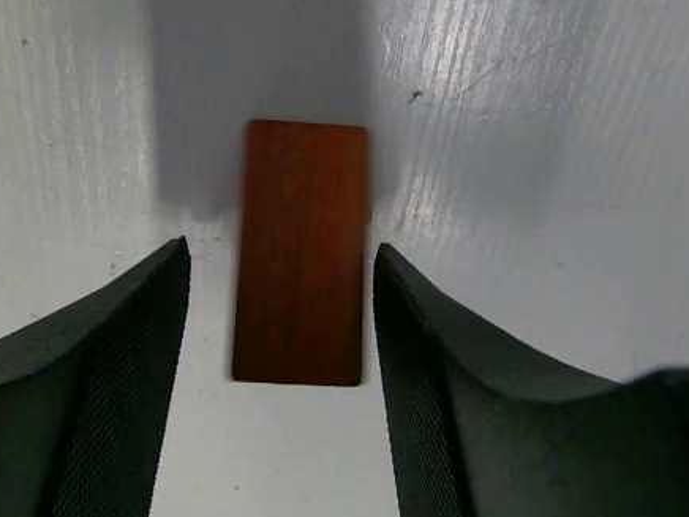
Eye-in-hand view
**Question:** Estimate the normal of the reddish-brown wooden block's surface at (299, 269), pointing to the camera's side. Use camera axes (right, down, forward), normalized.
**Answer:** [0.06, -0.12, -0.99]

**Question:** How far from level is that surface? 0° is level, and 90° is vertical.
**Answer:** 42°

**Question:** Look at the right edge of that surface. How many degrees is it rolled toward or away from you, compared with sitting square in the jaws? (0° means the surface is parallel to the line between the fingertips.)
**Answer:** 0°

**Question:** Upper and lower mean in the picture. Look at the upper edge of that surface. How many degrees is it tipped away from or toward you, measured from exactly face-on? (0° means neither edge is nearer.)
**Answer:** Away by 6°

